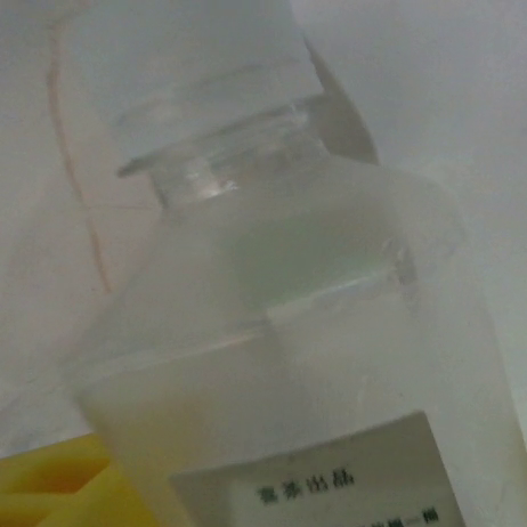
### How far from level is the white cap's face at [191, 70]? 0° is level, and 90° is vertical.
1°

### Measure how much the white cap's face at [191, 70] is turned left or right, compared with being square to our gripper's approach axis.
left by 3°

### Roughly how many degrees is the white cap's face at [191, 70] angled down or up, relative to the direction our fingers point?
up by 5°

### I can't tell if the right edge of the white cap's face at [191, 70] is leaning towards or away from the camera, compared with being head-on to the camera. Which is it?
towards

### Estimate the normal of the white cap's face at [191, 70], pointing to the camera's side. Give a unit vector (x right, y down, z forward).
[-0.27, 0.34, -0.90]

